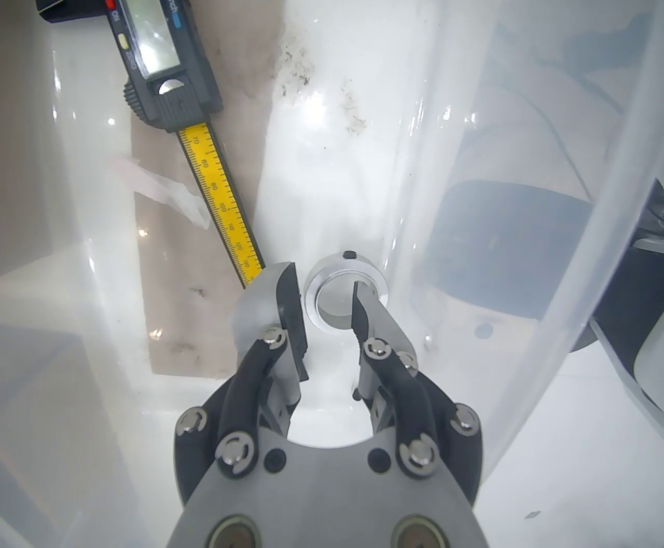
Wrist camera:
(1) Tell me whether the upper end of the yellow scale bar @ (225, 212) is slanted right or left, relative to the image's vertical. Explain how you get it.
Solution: Ends: upper (191, 126); lower (255, 283)
Result: Left.
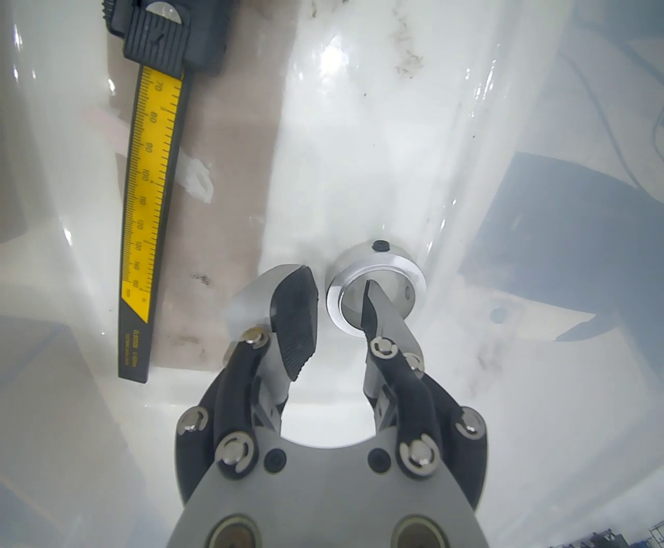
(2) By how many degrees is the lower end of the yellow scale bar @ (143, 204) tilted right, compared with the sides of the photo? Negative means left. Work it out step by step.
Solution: Ends: lower (134, 323); upper (161, 72)
Result: -6
